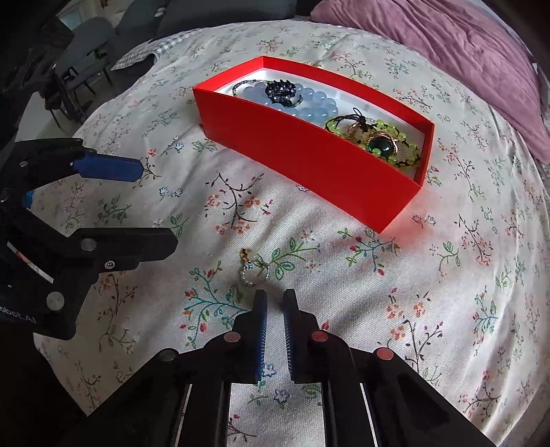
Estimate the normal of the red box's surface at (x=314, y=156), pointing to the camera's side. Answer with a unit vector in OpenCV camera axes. (-0.59, 0.70, -0.40)
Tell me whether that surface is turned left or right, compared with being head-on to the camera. left
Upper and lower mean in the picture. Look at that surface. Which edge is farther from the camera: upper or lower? the lower edge
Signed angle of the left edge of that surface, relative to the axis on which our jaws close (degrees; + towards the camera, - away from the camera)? -36
